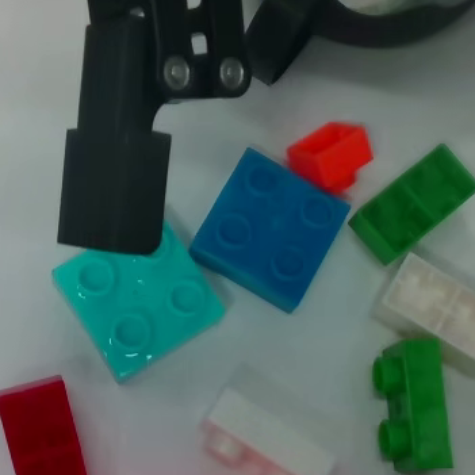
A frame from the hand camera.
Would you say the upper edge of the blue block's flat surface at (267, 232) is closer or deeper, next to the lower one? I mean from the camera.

Deeper.

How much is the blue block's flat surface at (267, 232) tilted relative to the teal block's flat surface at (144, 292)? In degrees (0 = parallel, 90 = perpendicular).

2 degrees.

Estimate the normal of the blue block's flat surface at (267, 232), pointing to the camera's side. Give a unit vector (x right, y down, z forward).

[0.17, -0.29, -0.94]

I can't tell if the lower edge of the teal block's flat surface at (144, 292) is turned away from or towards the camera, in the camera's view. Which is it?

Towards the camera.

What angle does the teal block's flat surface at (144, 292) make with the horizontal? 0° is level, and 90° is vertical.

3 degrees.

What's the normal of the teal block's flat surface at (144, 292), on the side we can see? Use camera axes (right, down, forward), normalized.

[0.18, -0.26, -0.95]

